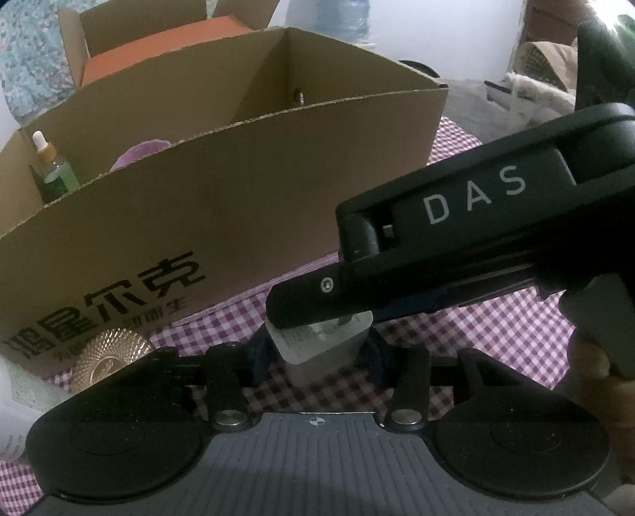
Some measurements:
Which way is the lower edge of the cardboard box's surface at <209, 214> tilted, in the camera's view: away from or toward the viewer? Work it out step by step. Normal (right, down, forward): [0.48, 0.72, -0.50]
Result: away
